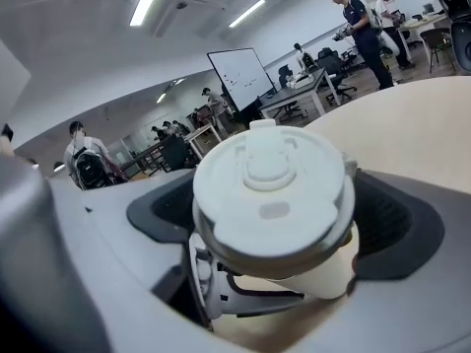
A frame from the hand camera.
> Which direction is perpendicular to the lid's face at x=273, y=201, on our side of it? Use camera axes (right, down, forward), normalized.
[-0.23, -0.59, -0.78]
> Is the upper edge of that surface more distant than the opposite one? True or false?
true
